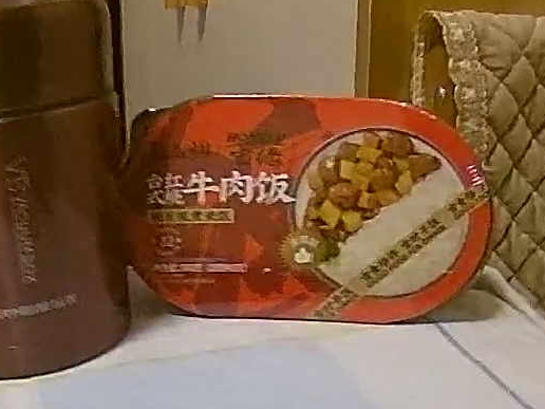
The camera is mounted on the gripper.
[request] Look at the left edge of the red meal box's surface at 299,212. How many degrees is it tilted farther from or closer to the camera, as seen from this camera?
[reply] 4° farther from the camera
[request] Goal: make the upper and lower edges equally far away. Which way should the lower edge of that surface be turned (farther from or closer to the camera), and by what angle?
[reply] 0°
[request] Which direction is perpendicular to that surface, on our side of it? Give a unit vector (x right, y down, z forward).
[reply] (-0.09, -0.02, -1.00)
